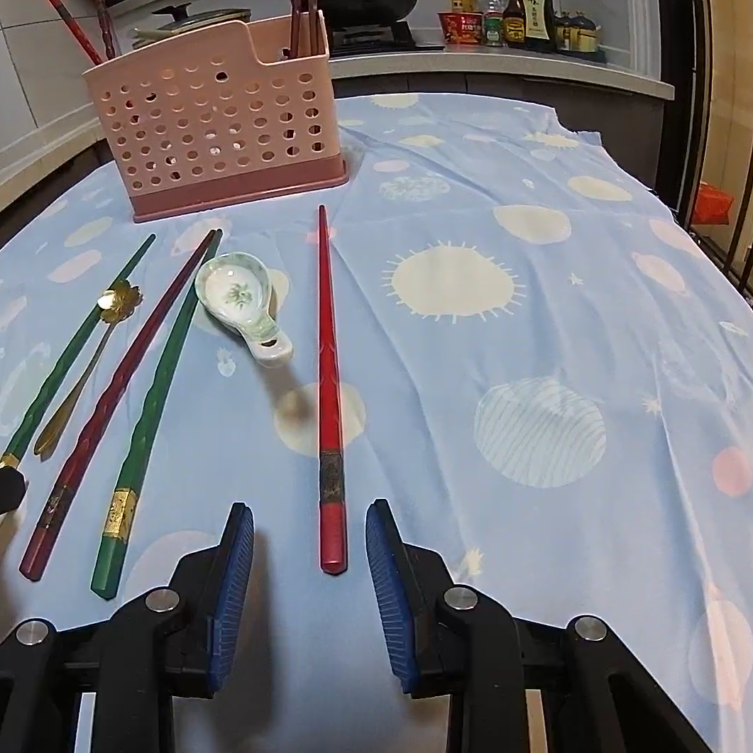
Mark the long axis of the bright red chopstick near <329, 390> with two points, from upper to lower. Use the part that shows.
<321, 206> and <334, 574>
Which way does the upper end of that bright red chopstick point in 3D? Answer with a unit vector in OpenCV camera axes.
x=-0.10, y=-0.70, z=0.70
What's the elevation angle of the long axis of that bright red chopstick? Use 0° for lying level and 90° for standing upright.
1°
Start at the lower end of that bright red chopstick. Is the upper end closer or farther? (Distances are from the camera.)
farther
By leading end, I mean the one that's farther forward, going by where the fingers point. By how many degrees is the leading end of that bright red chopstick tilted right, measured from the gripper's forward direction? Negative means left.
0
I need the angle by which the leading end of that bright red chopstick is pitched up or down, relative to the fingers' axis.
up by 34°
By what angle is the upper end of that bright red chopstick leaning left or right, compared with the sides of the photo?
left by 2°
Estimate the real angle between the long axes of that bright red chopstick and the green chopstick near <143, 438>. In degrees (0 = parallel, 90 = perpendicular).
1°
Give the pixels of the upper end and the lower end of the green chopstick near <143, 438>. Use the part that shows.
<198, 283> and <101, 597>
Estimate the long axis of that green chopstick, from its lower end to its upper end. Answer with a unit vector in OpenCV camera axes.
x=-0.09, y=-0.69, z=0.72
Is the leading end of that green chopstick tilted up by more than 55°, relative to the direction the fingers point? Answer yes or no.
no
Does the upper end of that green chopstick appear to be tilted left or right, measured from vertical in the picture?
right
